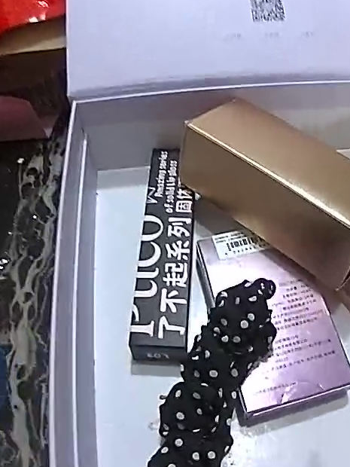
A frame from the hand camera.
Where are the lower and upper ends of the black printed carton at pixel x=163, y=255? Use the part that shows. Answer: x=158, y=363 and x=169, y=148
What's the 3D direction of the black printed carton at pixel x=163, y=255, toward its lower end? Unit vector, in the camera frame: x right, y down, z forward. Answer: [-0.03, 0.83, -0.56]
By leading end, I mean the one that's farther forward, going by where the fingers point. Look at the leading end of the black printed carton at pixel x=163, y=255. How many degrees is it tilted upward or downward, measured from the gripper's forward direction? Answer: 38 degrees upward
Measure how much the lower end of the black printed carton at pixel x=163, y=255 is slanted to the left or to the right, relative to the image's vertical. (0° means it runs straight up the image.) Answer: 3 degrees to the left
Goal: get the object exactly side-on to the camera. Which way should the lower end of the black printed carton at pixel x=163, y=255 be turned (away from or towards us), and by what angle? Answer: Turn it 33 degrees away from us
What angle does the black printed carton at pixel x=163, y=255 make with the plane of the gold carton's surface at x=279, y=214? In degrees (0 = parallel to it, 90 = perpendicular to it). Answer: 46 degrees
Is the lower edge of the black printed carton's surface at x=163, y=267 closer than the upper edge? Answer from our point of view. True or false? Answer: True
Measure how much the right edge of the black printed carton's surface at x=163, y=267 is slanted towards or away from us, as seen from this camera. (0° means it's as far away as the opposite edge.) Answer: 5 degrees towards us
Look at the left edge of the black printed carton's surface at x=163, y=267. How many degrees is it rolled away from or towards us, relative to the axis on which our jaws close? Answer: 2 degrees away from us
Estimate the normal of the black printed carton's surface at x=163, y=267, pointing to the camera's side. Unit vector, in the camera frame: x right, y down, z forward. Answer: [-0.05, -0.56, -0.83]
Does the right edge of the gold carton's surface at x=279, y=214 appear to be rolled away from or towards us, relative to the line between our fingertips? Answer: Towards us
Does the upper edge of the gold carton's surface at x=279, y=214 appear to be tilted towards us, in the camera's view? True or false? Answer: True
